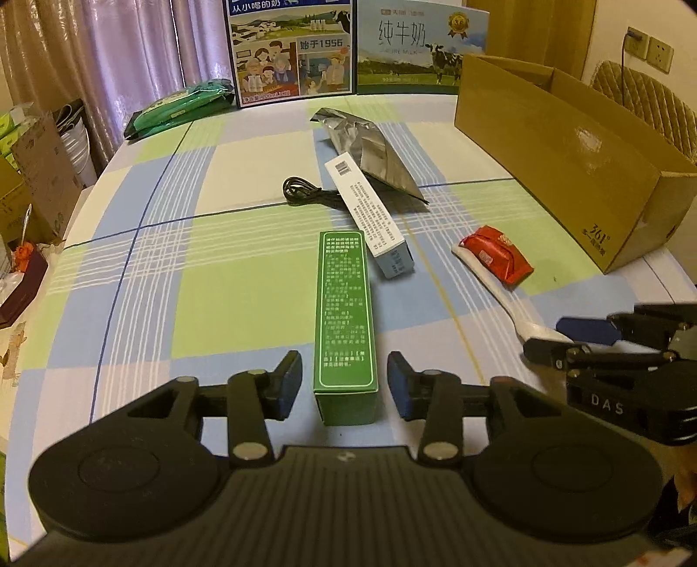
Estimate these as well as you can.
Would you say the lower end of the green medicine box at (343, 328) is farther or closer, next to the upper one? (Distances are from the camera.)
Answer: Closer
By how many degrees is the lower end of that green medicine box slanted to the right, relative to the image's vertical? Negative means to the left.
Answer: 0
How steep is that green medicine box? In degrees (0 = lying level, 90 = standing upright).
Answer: 1°
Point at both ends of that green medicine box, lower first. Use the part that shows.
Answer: (344, 425) and (343, 230)
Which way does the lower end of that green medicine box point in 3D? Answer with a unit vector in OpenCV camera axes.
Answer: [0.01, 0.79, -0.61]
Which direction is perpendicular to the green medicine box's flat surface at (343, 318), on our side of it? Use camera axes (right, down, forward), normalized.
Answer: [-0.02, -0.63, -0.77]
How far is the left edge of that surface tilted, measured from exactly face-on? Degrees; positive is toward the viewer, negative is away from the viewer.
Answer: -2
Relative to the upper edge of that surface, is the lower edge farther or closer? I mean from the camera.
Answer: Closer
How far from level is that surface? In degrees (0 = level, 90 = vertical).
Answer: 1°
